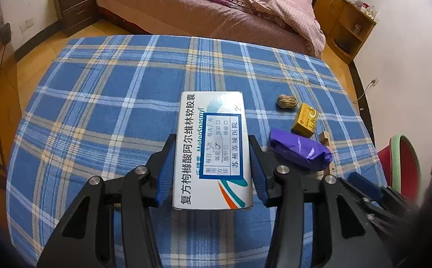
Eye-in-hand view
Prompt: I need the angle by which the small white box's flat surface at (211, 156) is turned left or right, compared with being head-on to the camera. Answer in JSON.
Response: {"direction": "right", "degrees": 2}

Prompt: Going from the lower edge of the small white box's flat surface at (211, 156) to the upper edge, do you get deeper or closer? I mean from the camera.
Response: Deeper

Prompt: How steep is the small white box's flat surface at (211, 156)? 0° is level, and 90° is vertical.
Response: 9°

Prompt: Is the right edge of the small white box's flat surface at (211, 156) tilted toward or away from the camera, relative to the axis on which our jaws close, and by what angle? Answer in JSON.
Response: {"direction": "away", "degrees": 2}

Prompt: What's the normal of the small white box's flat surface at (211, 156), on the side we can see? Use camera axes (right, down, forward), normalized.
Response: [0.06, -0.39, -0.92]

